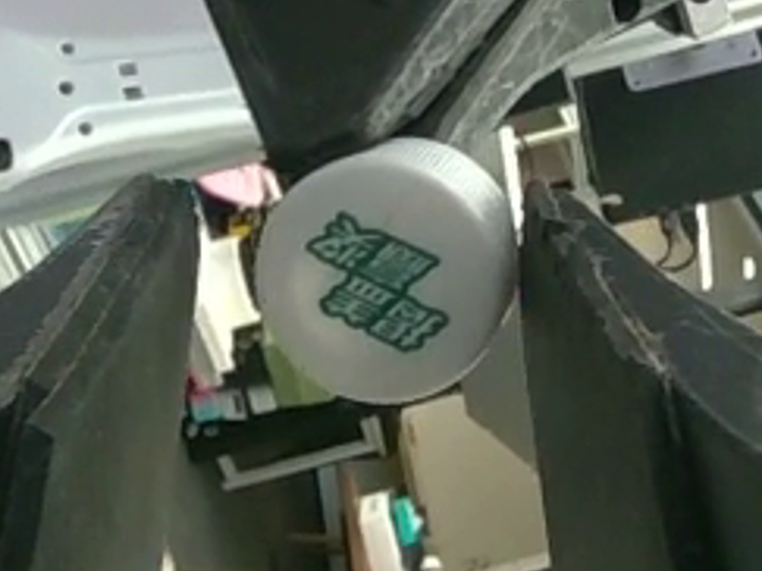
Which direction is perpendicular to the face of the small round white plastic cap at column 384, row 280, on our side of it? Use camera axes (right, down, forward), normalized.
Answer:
[-0.20, 0.35, -0.92]
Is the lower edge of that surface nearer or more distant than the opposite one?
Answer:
more distant
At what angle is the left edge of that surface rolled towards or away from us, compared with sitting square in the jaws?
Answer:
12 degrees away
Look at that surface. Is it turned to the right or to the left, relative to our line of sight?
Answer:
left
